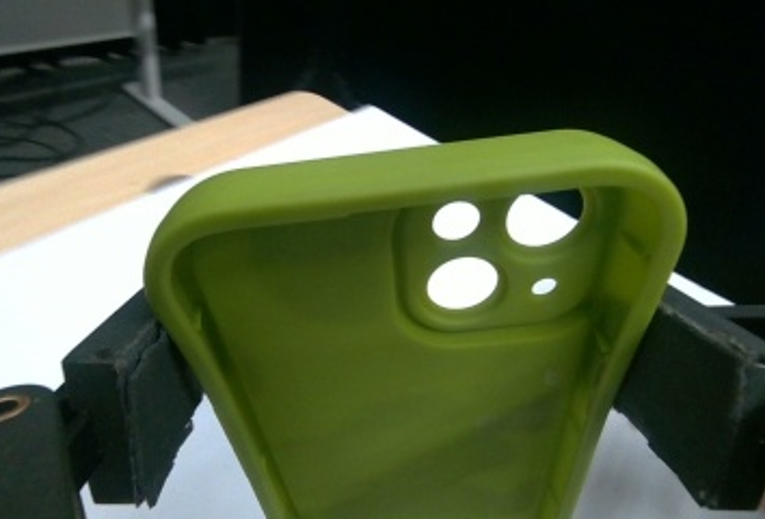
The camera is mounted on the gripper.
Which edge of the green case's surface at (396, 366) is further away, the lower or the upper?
the lower edge

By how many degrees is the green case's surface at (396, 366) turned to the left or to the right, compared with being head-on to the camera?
to the right by 9°

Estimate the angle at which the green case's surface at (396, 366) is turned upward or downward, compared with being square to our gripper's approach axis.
downward by 15°

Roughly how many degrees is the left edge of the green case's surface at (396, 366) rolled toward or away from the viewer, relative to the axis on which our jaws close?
toward the viewer by 3°

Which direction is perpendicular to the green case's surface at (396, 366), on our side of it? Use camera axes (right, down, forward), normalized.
x=0.09, y=0.54, z=-0.84

